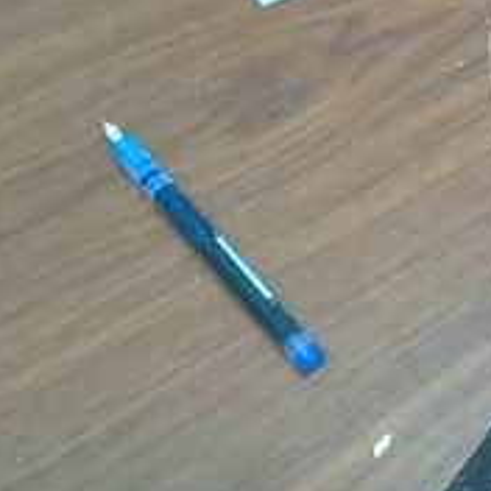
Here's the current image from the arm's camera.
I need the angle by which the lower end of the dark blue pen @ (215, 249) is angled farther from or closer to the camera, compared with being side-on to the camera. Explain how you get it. Ends: lower (319, 367); upper (104, 124)
Axis, upper to lower (right, down, forward): (0.58, 0.69, -0.43)
Result: Closer by 27 degrees
